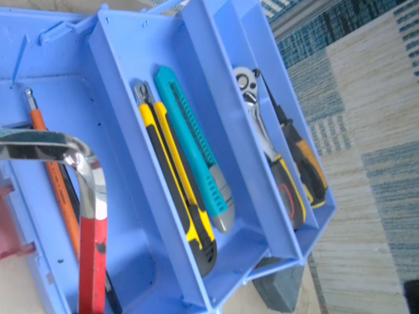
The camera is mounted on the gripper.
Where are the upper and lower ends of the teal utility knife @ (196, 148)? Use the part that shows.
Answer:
(159, 67) and (233, 231)
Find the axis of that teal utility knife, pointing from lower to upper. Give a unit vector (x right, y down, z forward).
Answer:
[-0.42, -0.91, -0.06]
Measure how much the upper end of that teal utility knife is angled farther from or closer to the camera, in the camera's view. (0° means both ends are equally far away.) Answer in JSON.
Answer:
{"direction": "closer", "degrees": 1}
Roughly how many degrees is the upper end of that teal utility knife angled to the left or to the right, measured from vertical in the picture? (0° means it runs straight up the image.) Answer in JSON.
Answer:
{"direction": "left", "degrees": 24}
